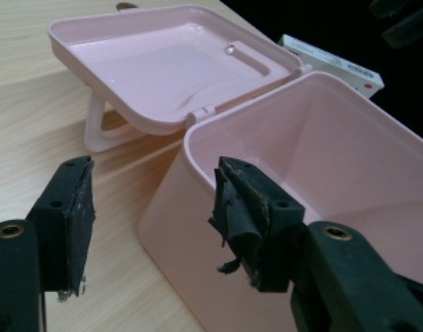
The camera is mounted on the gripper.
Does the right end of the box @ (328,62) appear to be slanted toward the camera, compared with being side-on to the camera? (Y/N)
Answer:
N
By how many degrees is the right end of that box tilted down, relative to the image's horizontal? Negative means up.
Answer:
25
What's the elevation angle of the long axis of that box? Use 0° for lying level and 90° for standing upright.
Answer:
1 deg
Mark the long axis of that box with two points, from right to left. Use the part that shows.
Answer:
(382,87) and (280,39)
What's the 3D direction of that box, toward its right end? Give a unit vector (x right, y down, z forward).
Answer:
(0.87, 0.43, 0.23)
